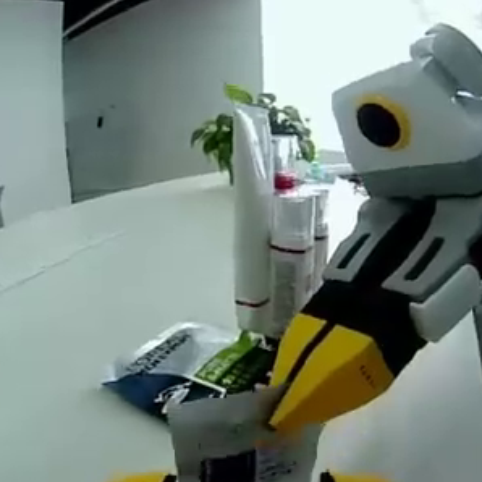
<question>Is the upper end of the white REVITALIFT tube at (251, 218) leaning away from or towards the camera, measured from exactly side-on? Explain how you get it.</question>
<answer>Ends: upper (247, 105); lower (254, 332)
Axis, lower to upper (right, down, forward): [-0.04, -0.95, -0.30]
Result: Towards</answer>
